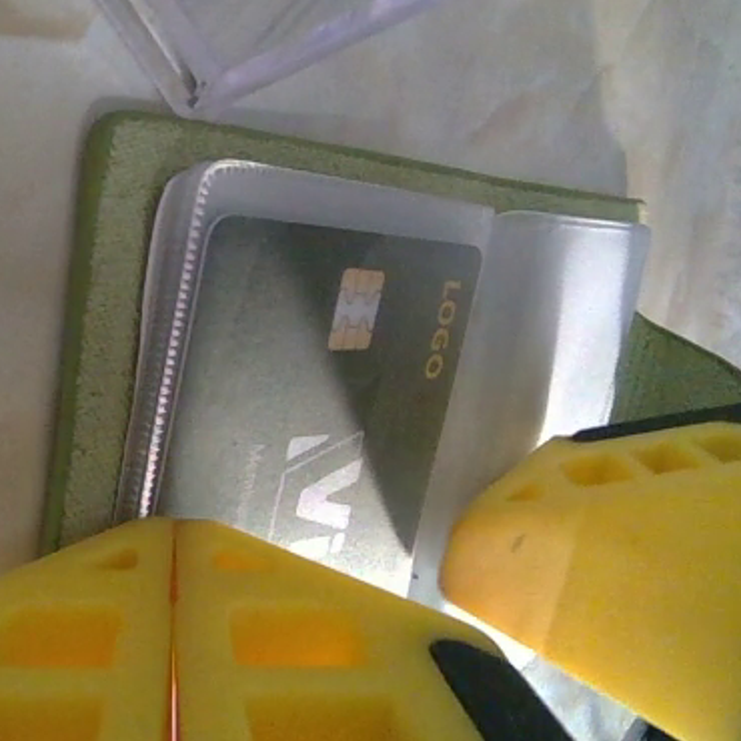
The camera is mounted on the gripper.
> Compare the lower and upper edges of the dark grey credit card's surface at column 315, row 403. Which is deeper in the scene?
Lower.
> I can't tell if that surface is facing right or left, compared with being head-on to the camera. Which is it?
Right.
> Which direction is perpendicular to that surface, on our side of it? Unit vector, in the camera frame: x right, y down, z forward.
(0.79, 0.26, -0.55)
